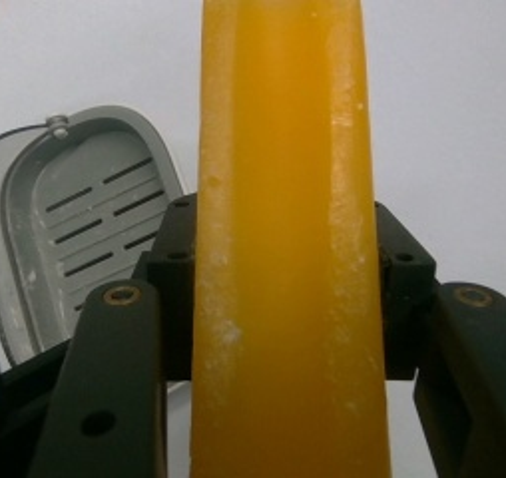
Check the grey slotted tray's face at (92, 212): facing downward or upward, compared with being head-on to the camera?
Upward
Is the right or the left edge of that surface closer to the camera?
The right edge
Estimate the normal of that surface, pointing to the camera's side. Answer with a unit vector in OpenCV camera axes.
[-0.18, -0.12, -0.98]
